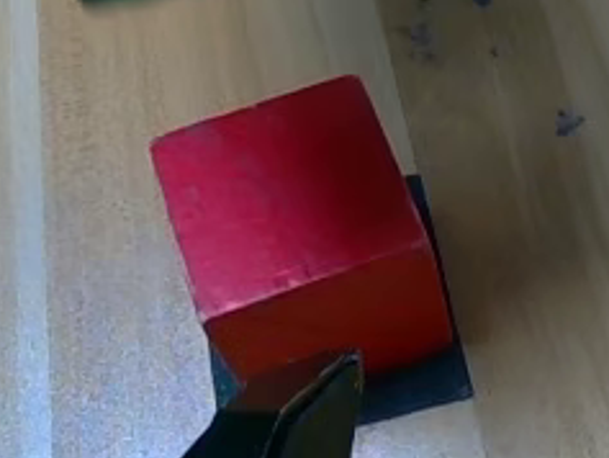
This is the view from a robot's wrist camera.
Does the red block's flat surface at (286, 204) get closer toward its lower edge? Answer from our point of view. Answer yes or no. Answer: Yes.
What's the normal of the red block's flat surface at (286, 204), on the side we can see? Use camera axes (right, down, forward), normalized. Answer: x=-0.20, y=-0.54, z=-0.81
